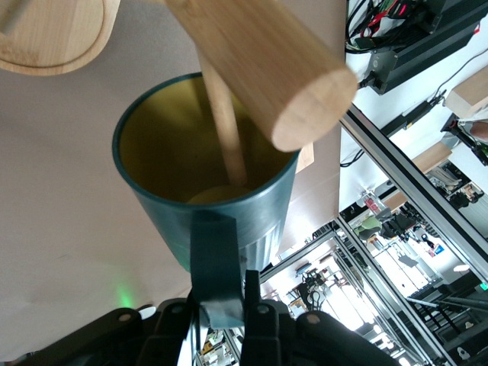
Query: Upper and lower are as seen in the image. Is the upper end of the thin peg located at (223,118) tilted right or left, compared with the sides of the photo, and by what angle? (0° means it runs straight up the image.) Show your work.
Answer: Ends: upper (204,44); lower (241,185)
Result: Left by 14°
